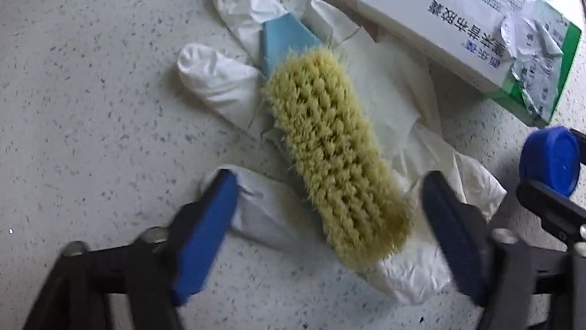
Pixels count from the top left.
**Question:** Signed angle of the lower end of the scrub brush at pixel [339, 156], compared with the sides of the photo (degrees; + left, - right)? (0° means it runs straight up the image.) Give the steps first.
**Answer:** Ends: lower [384, 259]; upper [295, 51]
Result: -23

